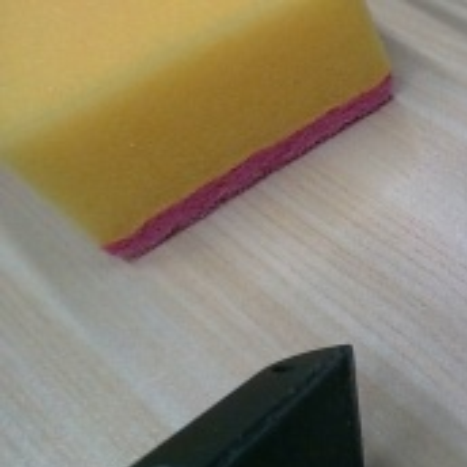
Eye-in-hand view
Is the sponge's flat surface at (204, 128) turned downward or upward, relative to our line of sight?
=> down
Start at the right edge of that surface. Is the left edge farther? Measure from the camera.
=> no
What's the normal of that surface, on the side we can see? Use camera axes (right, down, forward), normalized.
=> x=0.39, y=0.50, z=-0.77
